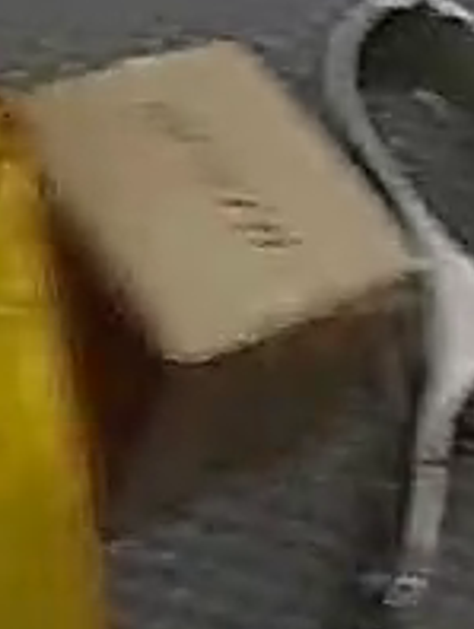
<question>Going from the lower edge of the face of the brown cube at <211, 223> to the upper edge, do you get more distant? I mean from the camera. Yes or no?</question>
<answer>yes</answer>
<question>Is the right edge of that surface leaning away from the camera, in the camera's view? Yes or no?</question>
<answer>yes</answer>
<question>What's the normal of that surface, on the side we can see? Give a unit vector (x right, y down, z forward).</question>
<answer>(0.39, -0.57, -0.72)</answer>
